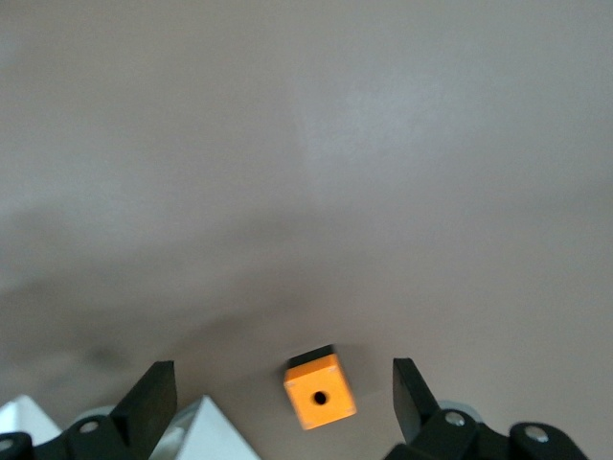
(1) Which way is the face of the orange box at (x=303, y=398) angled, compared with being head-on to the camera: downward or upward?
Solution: Downward.
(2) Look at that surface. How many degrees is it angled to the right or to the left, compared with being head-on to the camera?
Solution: To the left by 2 deg.
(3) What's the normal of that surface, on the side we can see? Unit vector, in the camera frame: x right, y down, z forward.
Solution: [-0.02, 0.16, -0.99]
